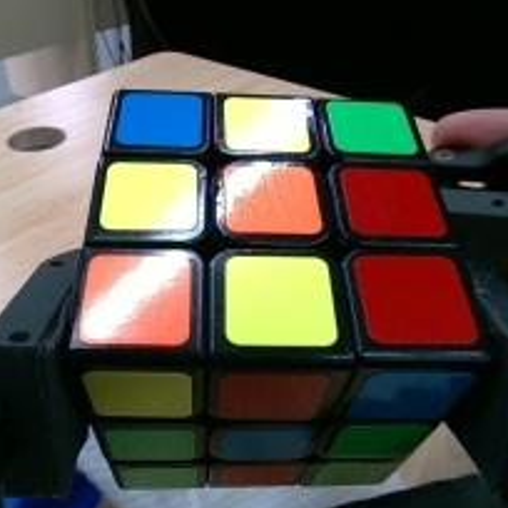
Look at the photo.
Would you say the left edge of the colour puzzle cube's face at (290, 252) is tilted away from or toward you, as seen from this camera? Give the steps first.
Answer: Normal (right, down, forward): x=0.11, y=-0.66, z=-0.75
Result: toward me
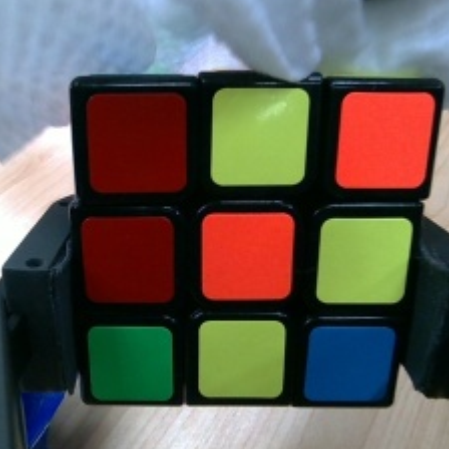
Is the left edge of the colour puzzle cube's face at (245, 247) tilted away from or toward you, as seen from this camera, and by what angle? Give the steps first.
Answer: Normal (right, down, forward): x=0.07, y=0.23, z=-0.97
Result: toward me by 7°
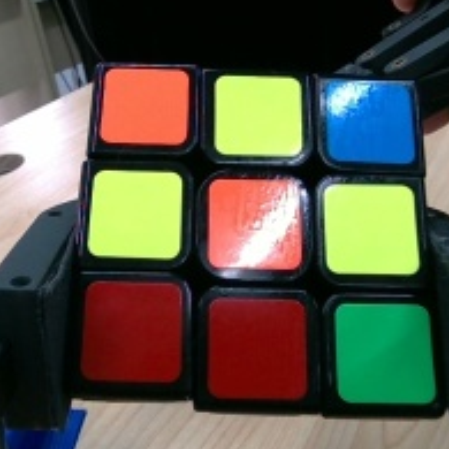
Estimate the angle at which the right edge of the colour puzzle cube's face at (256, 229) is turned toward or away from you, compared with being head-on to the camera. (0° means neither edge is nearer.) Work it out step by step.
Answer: Normal (right, down, forward): x=0.05, y=-0.22, z=-0.97
Result: away from me by 6°
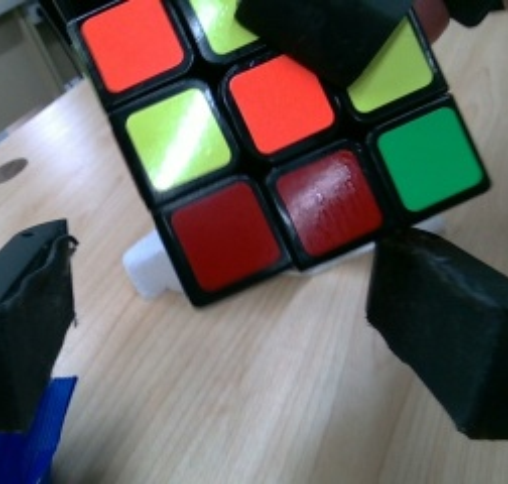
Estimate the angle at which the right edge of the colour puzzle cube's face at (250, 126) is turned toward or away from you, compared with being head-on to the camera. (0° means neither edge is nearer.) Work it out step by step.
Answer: Normal (right, down, forward): x=0.15, y=0.03, z=-0.99
Result: away from me by 8°
